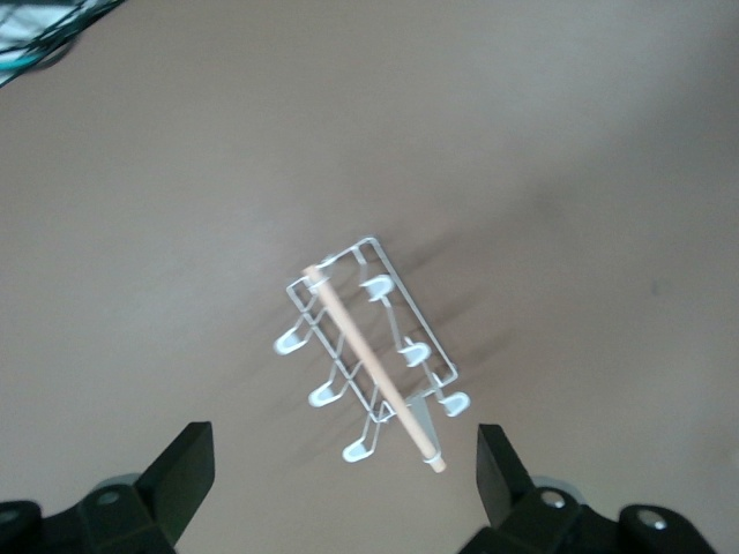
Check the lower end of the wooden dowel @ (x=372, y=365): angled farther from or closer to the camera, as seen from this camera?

farther from the camera

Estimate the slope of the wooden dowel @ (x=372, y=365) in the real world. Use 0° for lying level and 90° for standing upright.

0°

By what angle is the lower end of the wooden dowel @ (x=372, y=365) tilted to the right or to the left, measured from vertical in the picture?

33° to the right

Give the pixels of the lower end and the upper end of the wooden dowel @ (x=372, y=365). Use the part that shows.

(x=442, y=471) and (x=308, y=266)

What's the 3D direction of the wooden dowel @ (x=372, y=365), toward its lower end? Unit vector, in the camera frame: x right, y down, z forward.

x=0.53, y=0.84, z=0.12

